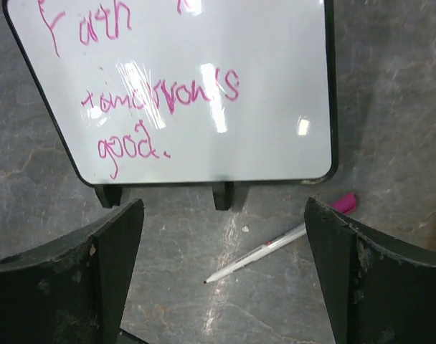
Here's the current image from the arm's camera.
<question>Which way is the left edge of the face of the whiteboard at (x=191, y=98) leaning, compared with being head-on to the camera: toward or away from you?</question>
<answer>away</answer>
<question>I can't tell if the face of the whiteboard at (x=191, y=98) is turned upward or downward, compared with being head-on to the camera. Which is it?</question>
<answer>down</answer>
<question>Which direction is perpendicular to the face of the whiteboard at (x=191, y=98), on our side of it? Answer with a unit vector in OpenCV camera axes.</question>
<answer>x=-0.32, y=0.45, z=-0.84</answer>
